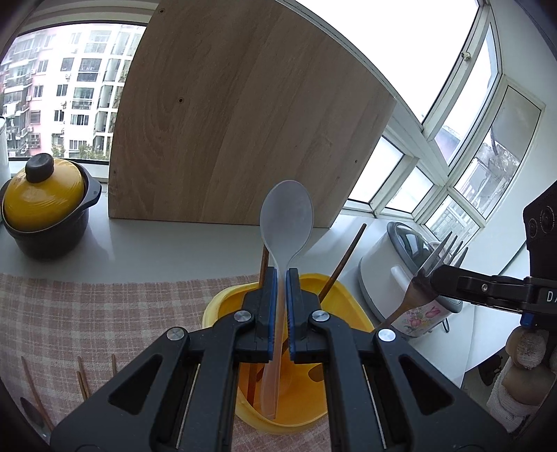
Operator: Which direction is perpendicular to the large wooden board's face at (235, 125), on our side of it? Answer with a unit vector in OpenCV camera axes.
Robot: [0.47, 0.60, -0.64]
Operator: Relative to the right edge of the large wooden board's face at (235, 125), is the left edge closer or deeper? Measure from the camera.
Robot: closer
